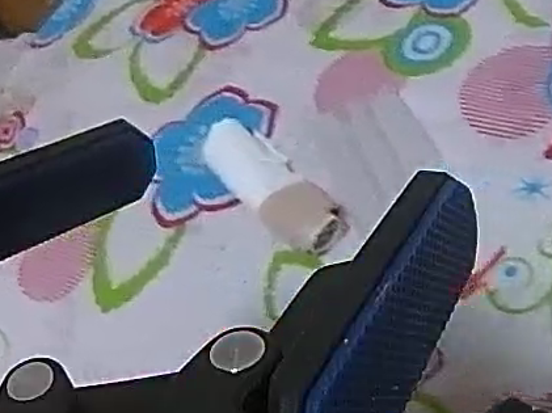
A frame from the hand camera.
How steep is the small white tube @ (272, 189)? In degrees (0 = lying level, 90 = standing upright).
3 deg
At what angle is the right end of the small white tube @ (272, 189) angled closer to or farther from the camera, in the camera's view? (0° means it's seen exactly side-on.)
44 deg closer
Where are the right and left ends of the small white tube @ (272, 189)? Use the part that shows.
(336, 247) and (210, 128)
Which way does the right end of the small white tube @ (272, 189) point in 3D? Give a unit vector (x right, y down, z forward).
x=0.55, y=0.49, z=-0.68
